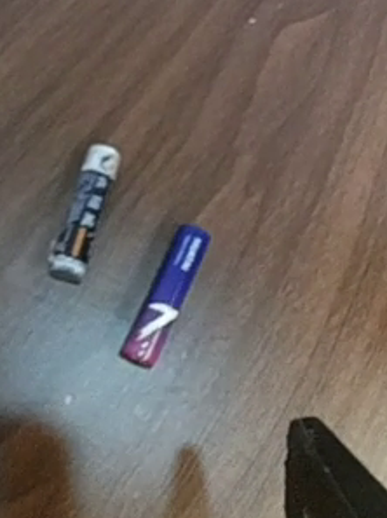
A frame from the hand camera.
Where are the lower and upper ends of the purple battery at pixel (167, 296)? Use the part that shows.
(135, 364) and (198, 227)

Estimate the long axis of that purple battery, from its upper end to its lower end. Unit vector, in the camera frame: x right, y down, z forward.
(-0.38, 0.86, -0.35)

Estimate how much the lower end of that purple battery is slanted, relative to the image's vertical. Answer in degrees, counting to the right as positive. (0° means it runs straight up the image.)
-25

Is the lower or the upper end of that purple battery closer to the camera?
Lower

